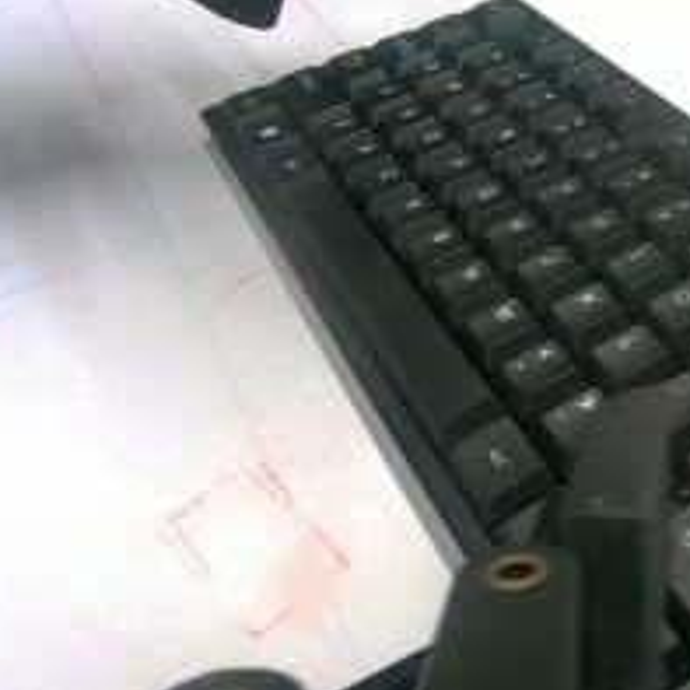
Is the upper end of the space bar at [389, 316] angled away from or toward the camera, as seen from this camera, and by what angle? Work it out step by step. Ends: upper [296, 188]; lower [474, 431]
Axis, lower to upper (right, down, forward): (-0.32, -0.55, 0.77)
Result: away by 52°
